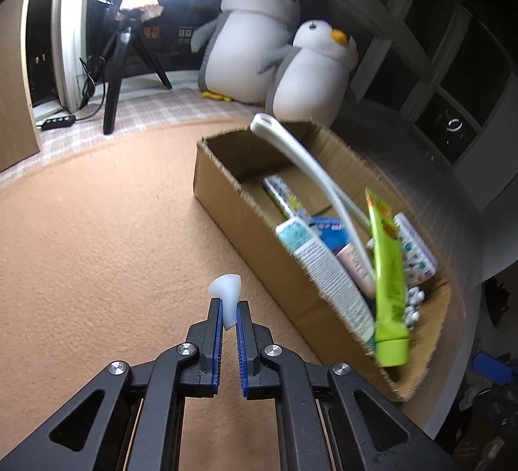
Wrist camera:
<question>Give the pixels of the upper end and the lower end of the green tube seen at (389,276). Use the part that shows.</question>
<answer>(373,186) and (388,367)</answer>
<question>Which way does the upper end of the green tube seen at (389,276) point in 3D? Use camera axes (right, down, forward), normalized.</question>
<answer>x=0.14, y=-0.84, z=0.53</answer>
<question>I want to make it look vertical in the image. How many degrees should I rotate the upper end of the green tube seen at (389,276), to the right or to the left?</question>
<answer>Turn it 5 deg right</answer>
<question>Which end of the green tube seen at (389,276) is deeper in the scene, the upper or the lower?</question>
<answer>Upper</answer>
